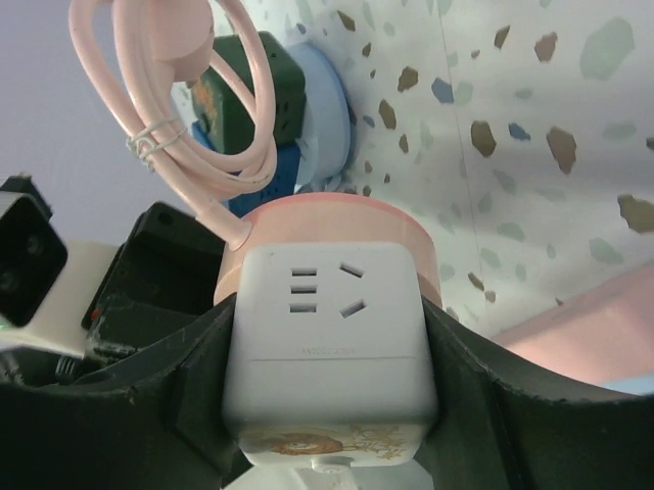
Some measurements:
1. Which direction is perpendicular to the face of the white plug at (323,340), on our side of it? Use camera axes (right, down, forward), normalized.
x=-0.02, y=-0.59, z=-0.81
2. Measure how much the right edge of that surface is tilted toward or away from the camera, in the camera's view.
toward by 2 degrees
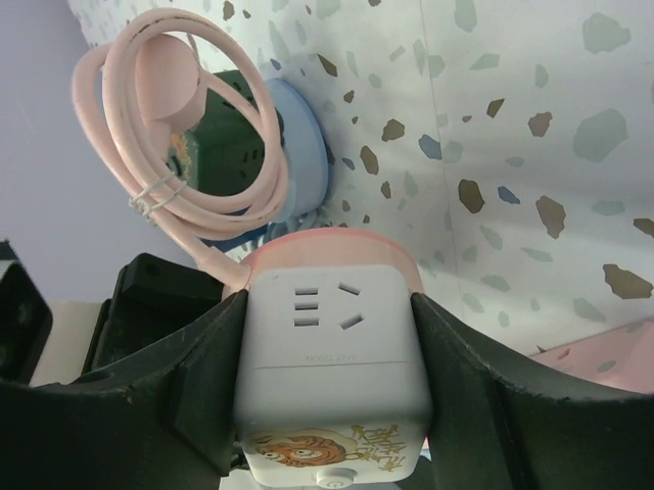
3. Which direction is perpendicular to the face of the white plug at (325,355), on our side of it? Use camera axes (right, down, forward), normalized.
x=-0.06, y=-0.68, z=-0.73
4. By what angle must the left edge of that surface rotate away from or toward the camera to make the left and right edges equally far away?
turn it toward the camera by 4 degrees
